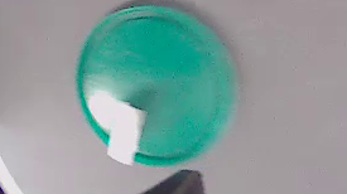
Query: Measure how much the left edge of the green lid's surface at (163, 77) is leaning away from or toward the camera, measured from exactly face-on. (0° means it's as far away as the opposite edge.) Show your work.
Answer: Normal (right, down, forward): x=0.03, y=0.32, z=-0.95
Result: 0°.
